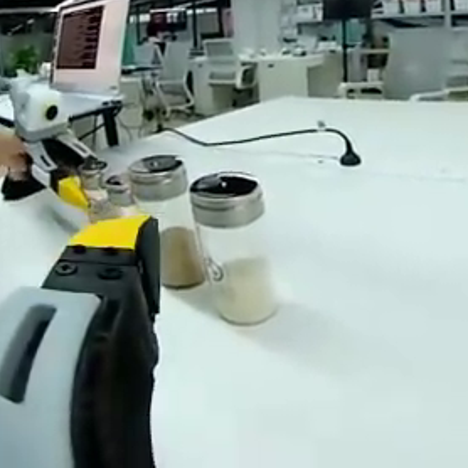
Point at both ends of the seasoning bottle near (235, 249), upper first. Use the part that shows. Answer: (223, 173) and (252, 323)
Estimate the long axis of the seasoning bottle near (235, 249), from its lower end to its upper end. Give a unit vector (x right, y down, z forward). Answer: (-0.12, -0.86, -0.49)
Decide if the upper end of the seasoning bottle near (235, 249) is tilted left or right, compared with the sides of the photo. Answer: left
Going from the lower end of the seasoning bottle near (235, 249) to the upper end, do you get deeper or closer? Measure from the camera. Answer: closer
